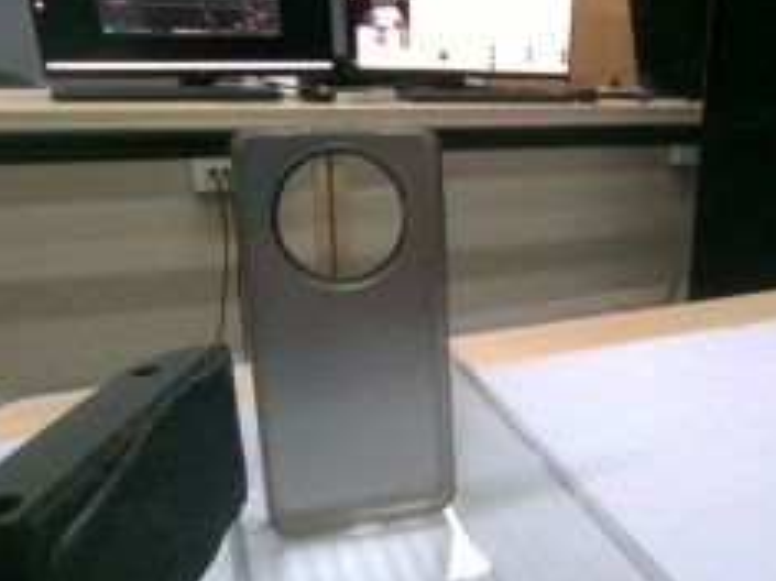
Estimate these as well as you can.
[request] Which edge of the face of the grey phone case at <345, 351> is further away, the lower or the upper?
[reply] the lower edge
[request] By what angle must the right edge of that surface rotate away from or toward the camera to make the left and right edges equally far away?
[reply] turn it toward the camera by 5 degrees
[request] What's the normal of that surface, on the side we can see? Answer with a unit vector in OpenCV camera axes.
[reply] (0.13, 0.20, -0.97)
